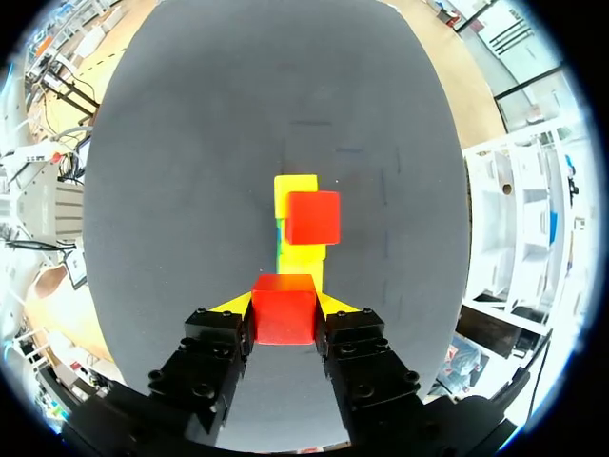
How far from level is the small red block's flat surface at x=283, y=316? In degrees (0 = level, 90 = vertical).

5°.

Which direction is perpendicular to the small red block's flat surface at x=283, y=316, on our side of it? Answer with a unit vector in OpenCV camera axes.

[0.09, 0.04, -1.00]

